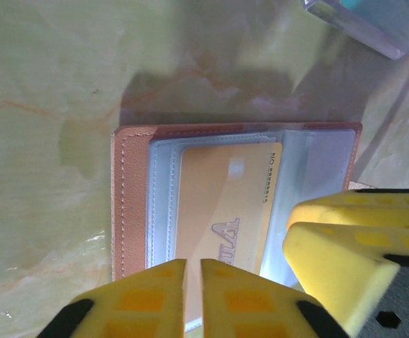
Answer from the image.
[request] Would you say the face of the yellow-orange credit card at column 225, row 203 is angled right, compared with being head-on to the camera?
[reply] Yes.
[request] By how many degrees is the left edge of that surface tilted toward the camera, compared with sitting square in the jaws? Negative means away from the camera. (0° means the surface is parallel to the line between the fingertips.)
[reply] 32
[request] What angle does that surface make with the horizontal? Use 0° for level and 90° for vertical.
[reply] 1°.
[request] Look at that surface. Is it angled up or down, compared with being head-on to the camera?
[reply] Down.
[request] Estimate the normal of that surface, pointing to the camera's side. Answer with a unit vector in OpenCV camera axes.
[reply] (0.56, 0.28, -0.78)
